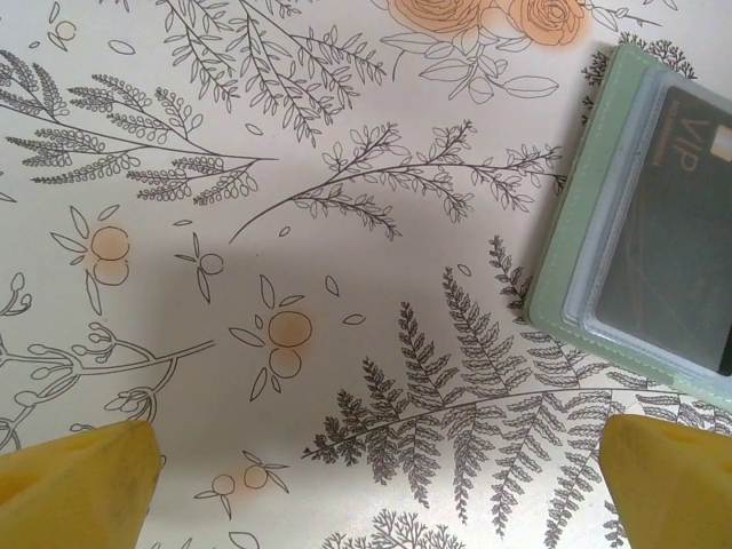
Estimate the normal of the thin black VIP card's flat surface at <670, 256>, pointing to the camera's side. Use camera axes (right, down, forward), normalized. [0.11, -0.07, -0.99]
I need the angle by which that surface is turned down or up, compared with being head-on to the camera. up by 8 degrees
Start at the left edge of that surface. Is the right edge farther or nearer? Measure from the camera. farther
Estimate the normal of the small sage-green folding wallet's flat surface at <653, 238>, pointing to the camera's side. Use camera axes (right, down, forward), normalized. [0.08, -0.08, -0.99]
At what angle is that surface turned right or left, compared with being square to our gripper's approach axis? right by 6 degrees
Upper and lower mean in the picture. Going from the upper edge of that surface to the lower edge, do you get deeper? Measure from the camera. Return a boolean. false
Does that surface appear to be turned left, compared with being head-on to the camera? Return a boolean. false
